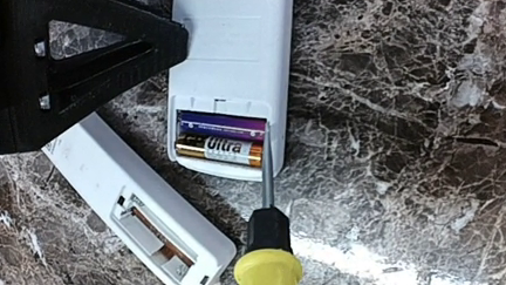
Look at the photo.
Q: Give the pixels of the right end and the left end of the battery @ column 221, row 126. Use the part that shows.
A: column 264, row 132 and column 178, row 120
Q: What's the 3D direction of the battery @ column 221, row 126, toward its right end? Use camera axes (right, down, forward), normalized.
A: x=0.92, y=0.13, z=-0.37
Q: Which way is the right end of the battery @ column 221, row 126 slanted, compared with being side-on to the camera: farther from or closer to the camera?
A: Closer
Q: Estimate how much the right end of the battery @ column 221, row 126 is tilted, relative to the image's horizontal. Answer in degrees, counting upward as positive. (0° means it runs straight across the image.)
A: -8
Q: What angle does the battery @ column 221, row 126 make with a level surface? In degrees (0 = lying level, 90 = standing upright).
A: 1°
